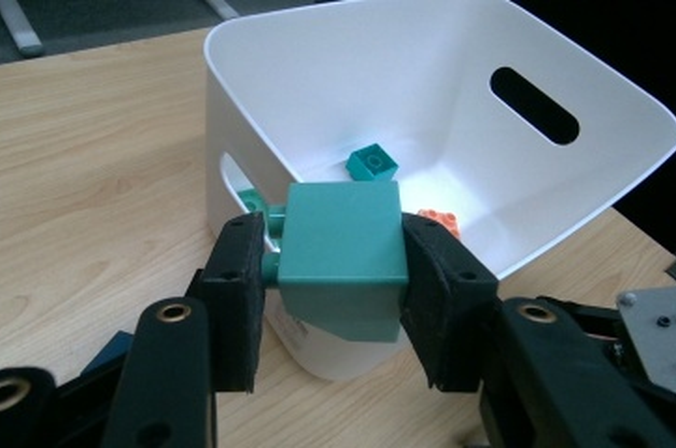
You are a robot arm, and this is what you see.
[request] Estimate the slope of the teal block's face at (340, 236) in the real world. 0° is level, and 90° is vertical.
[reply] 17 deg.
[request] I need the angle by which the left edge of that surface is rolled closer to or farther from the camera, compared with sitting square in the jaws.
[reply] Farther by 5 deg.
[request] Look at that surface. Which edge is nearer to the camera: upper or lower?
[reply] Lower.
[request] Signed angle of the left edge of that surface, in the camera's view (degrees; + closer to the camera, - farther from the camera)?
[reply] 1
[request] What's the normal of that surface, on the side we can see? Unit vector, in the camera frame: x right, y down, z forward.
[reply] [0.01, -0.61, -0.79]
